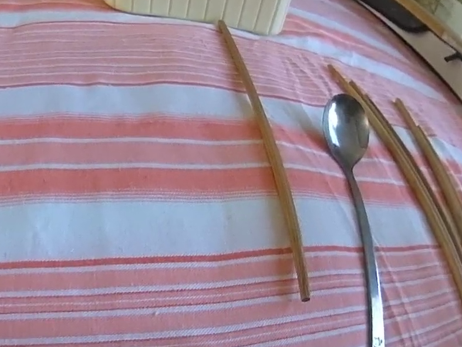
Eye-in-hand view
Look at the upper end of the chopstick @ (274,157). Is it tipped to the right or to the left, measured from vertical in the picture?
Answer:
Left
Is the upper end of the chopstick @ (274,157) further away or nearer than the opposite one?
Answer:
Further away
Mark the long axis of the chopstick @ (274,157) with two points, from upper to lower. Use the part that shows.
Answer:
(219,20) and (306,301)
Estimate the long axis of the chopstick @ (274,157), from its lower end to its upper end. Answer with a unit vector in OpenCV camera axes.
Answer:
(-0.13, -0.75, 0.65)
